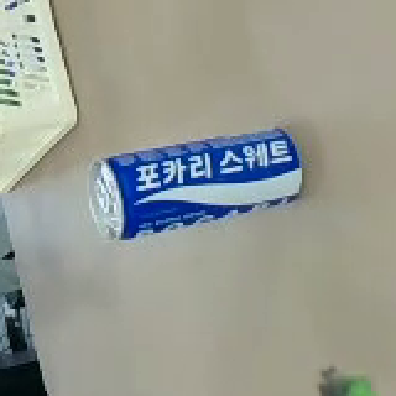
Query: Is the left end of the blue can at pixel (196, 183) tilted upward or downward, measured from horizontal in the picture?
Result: downward
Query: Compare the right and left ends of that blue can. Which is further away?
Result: the right end
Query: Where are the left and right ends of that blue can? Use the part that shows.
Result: (90, 201) and (302, 164)
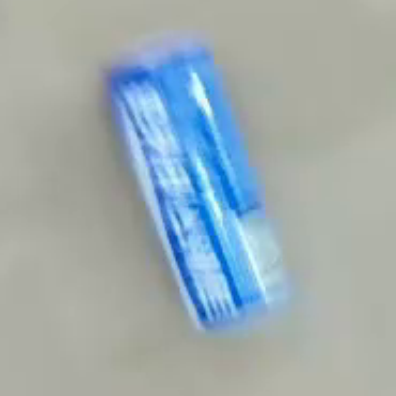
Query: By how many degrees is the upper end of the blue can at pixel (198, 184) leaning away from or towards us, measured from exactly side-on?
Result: towards us by 2°
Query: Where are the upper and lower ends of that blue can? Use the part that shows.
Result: (152, 47) and (246, 321)
